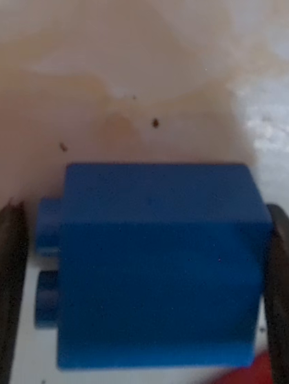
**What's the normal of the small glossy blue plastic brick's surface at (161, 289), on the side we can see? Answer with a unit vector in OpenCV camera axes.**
x=0.06, y=0.55, z=-0.83

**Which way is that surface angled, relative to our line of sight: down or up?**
Down.

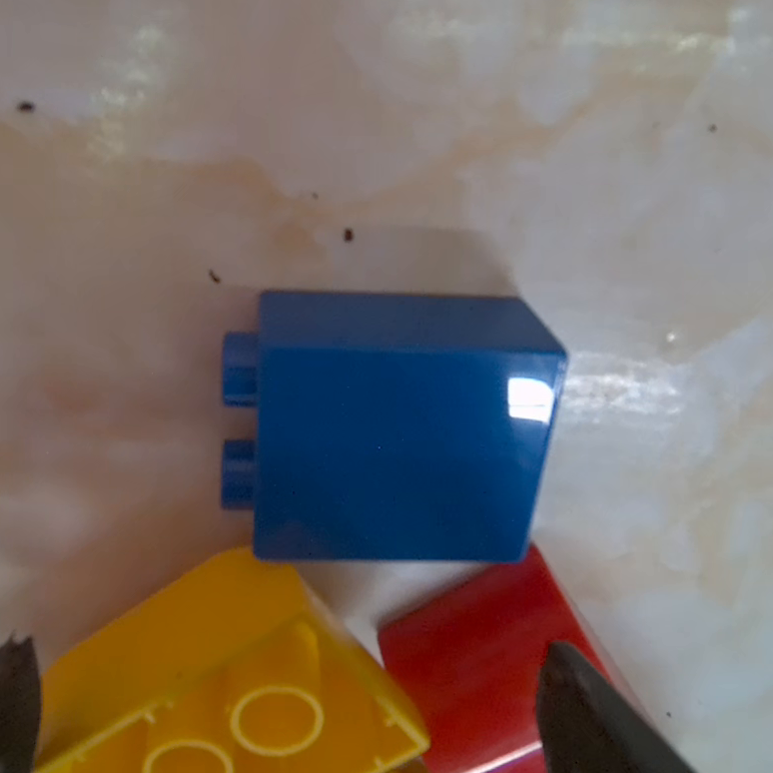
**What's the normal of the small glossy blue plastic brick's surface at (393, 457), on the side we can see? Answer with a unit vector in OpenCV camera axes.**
x=0.16, y=0.51, z=-0.85

